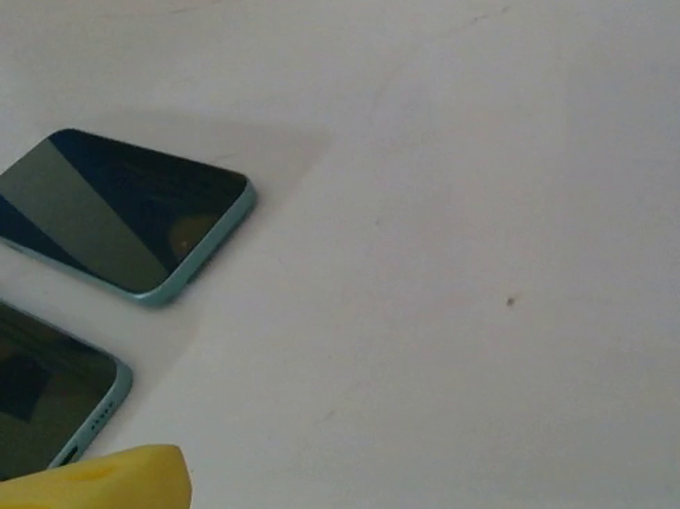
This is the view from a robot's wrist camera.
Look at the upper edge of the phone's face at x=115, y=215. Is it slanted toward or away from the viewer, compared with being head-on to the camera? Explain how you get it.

Normal (right, down, forward): x=-0.32, y=-0.60, z=-0.74
Result: away from the viewer

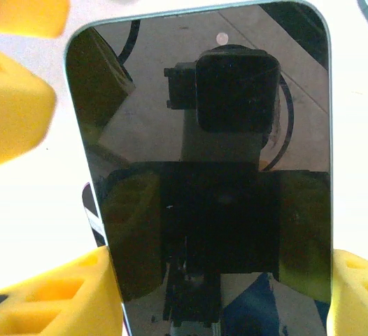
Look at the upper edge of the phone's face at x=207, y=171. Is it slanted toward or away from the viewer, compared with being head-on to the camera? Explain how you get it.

Normal (right, down, forward): x=-0.12, y=0.24, z=-0.96
Result: toward the viewer

